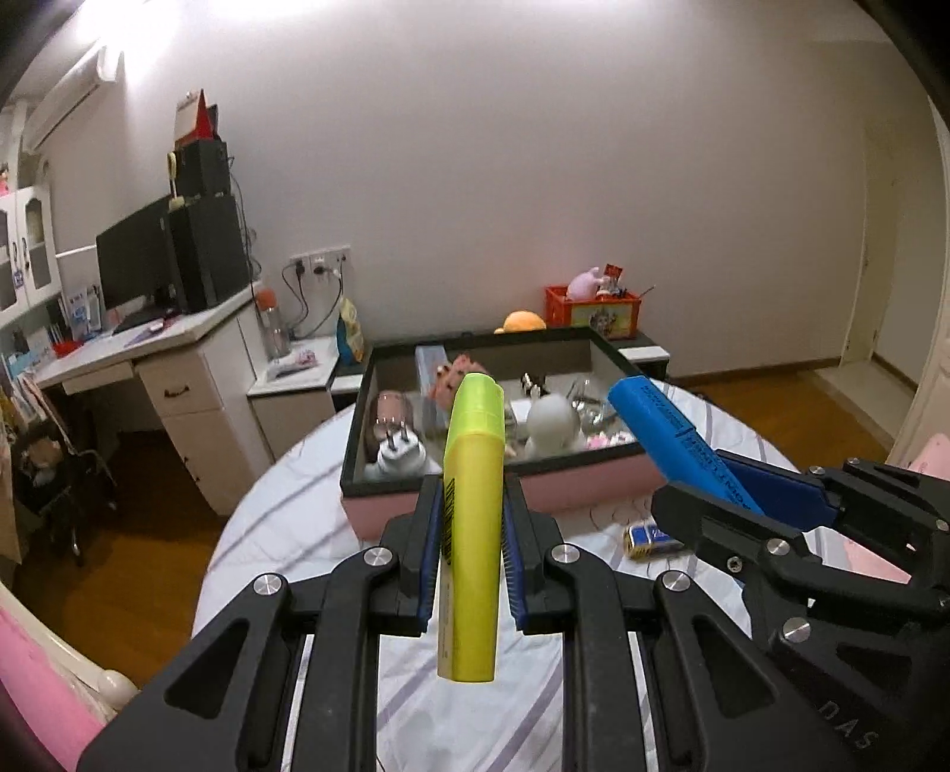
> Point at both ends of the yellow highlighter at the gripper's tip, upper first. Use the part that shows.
(x=477, y=373) and (x=466, y=683)
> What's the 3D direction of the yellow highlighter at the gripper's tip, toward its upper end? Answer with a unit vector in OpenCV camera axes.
x=0.03, y=-0.82, z=0.56
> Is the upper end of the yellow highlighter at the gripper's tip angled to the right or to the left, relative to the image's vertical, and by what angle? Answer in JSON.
{"direction": "right", "degrees": 2}
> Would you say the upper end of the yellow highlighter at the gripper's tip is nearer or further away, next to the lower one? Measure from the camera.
further away
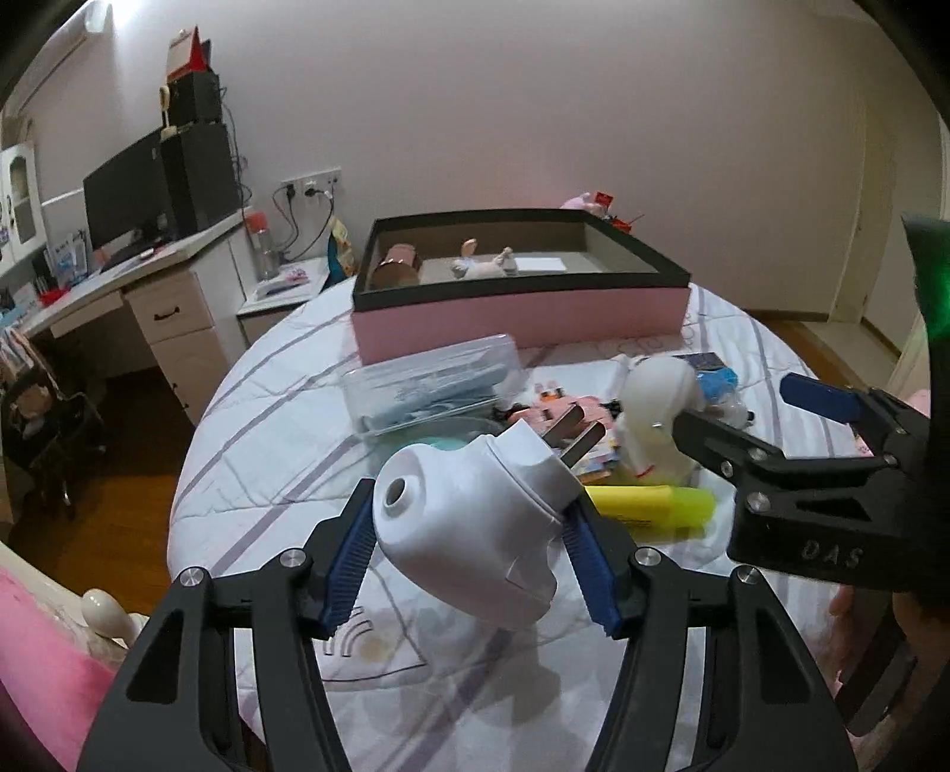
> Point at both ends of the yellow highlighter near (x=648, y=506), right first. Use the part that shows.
(x=714, y=510) and (x=583, y=499)
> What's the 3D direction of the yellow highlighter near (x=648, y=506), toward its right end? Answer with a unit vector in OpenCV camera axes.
x=0.98, y=0.16, z=-0.09
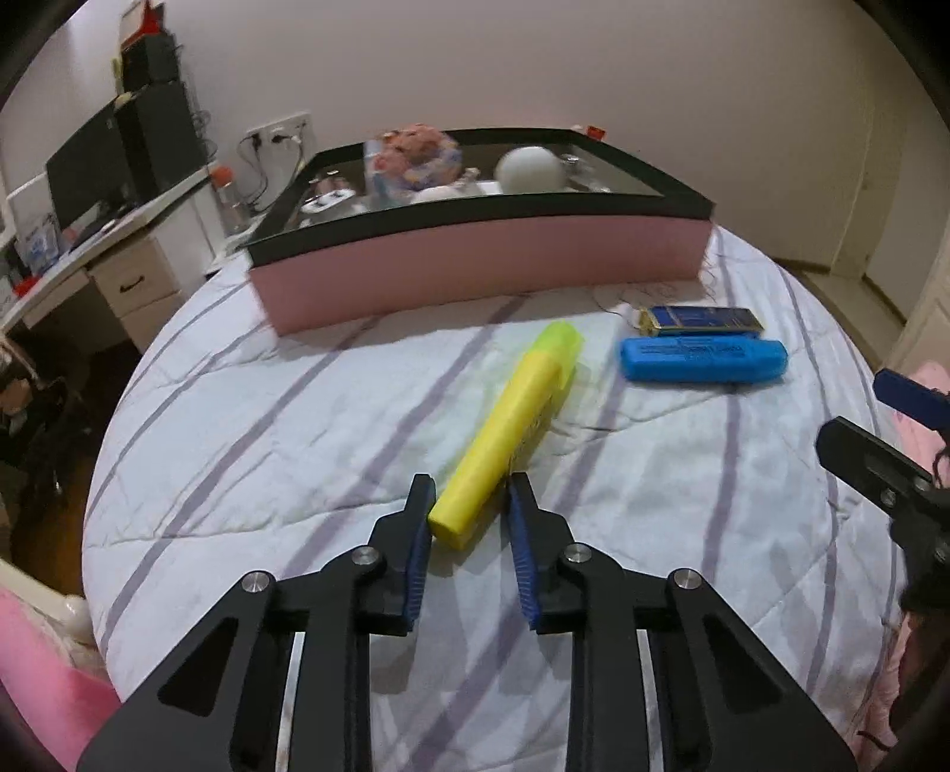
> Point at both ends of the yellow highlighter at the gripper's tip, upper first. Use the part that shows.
(x=575, y=327) and (x=433, y=535)
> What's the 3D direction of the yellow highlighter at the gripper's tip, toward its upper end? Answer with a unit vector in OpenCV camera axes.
x=0.54, y=-0.67, z=0.51
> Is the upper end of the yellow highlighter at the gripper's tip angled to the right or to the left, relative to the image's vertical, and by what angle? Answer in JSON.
{"direction": "right", "degrees": 34}
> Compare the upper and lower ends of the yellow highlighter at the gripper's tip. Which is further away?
the upper end
